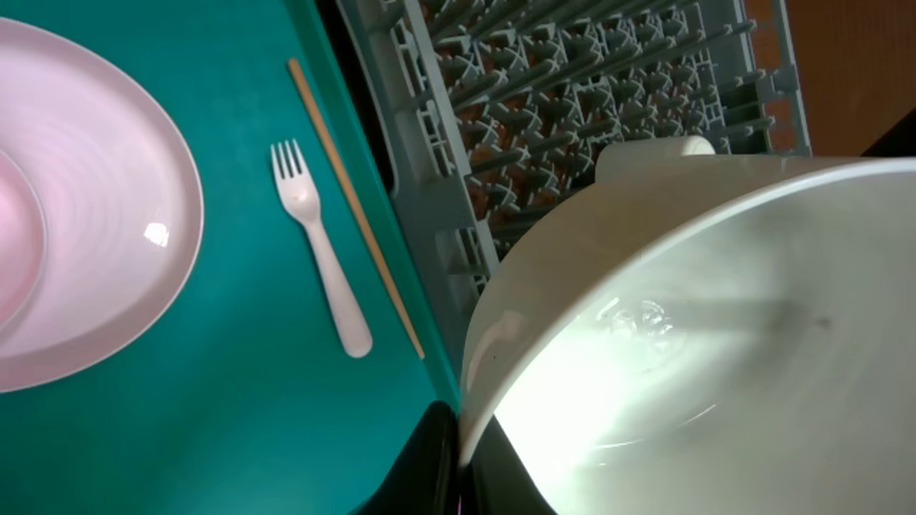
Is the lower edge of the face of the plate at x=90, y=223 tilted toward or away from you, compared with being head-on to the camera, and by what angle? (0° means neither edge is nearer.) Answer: 4° toward me
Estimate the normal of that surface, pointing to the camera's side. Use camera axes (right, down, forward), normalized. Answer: x=0.51, y=-0.01, z=-0.86
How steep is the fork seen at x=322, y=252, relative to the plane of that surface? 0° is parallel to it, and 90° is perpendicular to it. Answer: 1°
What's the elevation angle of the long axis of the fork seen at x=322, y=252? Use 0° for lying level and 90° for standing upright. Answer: 3°
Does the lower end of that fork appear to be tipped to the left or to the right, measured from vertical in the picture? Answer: To the right
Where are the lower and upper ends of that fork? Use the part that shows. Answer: x=363, y=356 and x=280, y=142
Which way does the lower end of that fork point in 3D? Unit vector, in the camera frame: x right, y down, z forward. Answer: x=0.32, y=0.93, z=0.17
